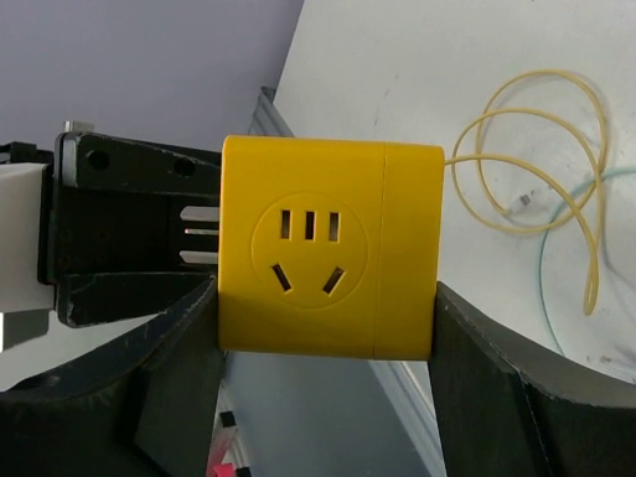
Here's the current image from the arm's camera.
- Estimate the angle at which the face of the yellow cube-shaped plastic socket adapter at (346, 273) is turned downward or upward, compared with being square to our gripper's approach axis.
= Up by 43°
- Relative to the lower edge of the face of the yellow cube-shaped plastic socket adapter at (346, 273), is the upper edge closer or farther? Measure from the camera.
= Closer
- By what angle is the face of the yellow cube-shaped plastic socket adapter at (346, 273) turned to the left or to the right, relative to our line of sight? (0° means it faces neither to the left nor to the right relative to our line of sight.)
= Left by 1°
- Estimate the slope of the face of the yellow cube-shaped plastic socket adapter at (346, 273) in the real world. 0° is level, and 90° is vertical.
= 56°
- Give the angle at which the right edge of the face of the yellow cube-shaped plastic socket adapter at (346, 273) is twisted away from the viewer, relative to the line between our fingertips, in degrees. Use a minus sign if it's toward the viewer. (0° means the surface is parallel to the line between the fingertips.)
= -2
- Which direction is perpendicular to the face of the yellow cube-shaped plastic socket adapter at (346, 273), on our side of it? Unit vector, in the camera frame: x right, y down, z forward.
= x=-0.07, y=0.14, z=-0.99
